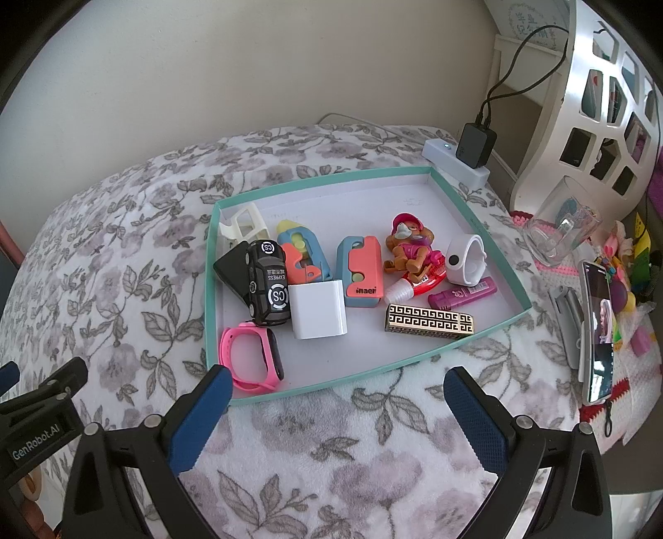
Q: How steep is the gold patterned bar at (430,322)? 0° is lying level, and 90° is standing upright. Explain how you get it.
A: Ends: right (474,328); left (385,316)
Axis, left to right (right, down, forward): [0.98, 0.14, -0.13]
Up: [-0.03, -0.58, -0.81]
Result: 0°
